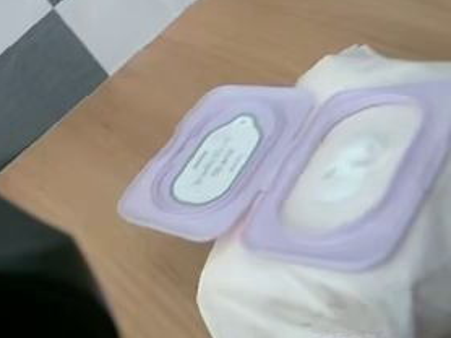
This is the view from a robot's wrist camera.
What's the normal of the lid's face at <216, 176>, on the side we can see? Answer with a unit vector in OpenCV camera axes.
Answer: x=-0.37, y=-0.71, z=-0.60
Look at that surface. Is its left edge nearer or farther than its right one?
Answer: farther
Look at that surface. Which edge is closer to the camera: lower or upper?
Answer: the lower edge
